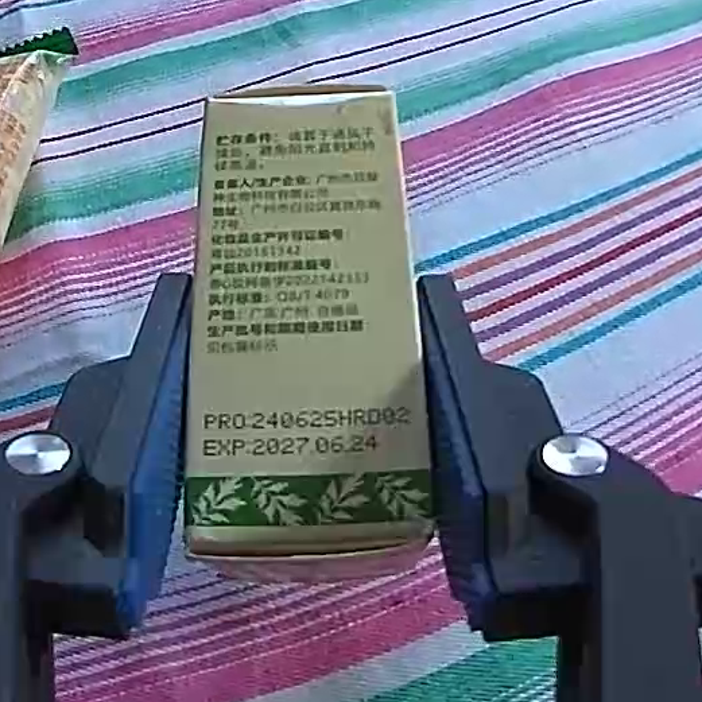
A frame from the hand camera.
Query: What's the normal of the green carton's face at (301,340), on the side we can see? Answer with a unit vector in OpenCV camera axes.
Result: (-0.02, -0.38, -0.92)
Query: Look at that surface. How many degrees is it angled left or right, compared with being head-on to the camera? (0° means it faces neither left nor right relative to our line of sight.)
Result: 4 degrees left.
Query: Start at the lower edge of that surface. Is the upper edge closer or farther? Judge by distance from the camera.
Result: Farther.
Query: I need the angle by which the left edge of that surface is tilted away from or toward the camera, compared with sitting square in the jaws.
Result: 4 degrees away from the camera.
